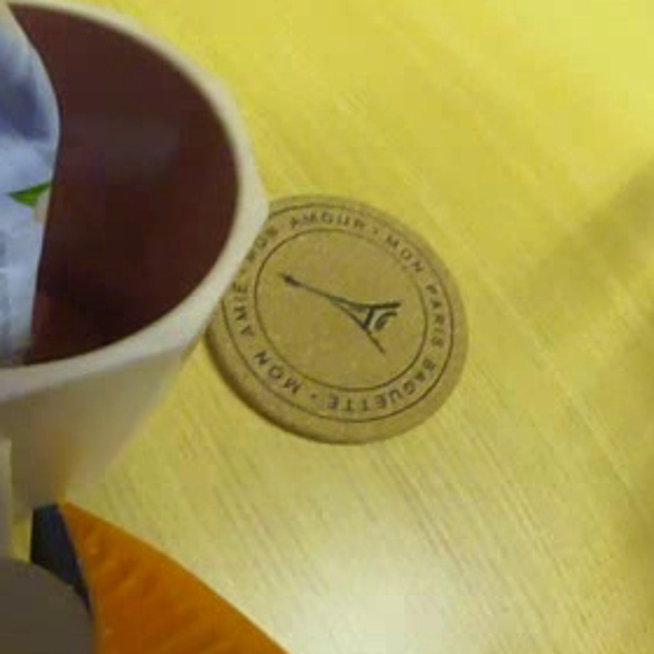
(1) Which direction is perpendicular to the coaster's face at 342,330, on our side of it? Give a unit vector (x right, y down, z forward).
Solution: (0.41, -0.37, -0.83)
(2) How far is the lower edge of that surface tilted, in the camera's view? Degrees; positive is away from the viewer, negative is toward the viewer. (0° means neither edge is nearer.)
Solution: -24
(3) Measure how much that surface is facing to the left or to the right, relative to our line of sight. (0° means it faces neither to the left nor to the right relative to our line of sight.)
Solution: 27 degrees right
